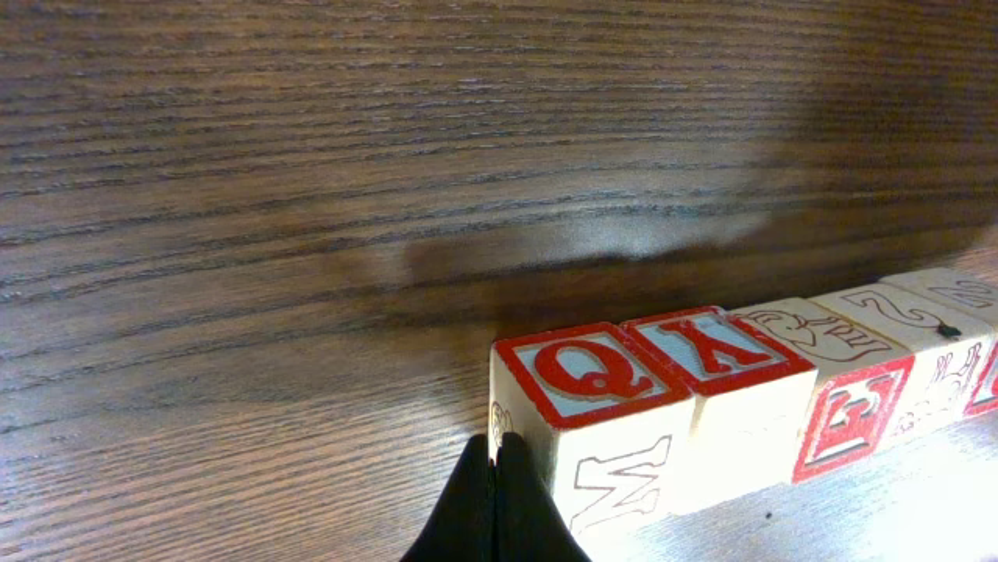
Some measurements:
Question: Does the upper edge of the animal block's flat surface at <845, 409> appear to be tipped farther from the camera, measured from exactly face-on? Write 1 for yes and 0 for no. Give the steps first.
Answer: Normal (right, down, forward): (0.36, 0.35, -0.87)
Result: 0

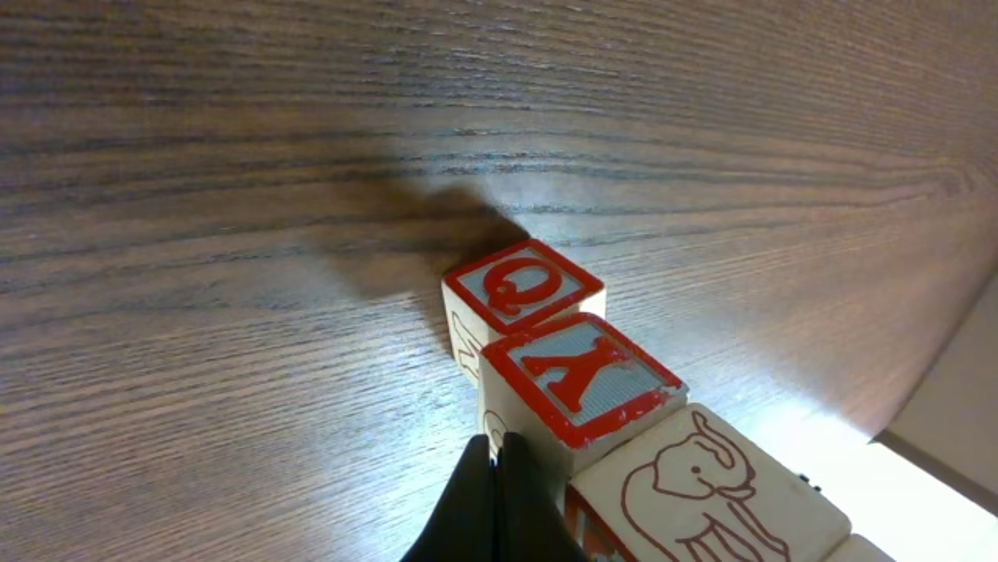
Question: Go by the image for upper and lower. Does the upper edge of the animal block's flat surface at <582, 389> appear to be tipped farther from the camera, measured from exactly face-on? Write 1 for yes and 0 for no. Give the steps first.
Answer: Normal (right, down, forward): (-0.01, -0.82, -0.58)
Result: 1

